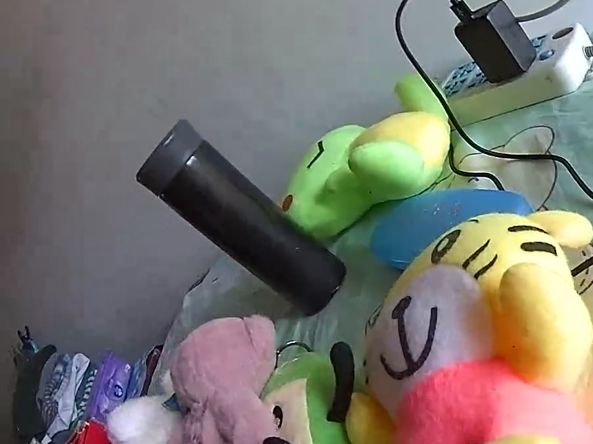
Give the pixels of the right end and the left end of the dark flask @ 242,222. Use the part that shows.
331,299 and 158,143
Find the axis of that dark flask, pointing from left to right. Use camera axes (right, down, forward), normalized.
x=0.71, y=0.64, z=0.29
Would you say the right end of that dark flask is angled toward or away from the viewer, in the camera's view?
Away from the viewer.
